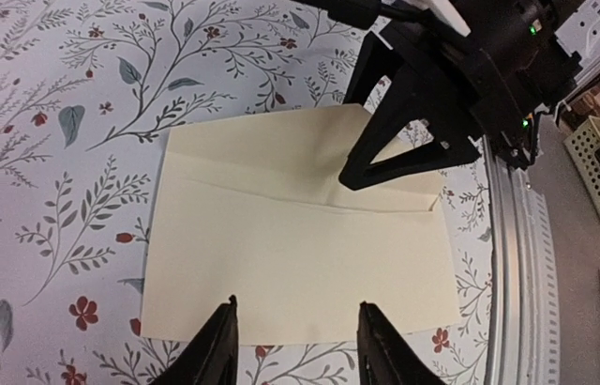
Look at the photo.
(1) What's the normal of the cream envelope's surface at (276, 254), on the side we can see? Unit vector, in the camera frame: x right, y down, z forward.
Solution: x=0.36, y=-0.42, z=-0.83
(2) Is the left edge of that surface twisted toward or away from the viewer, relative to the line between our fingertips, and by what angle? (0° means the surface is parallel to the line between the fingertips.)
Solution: 21° toward the viewer
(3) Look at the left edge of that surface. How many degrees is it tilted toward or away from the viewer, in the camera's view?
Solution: 18° toward the viewer
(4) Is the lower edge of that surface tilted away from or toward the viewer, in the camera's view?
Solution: Toward the viewer
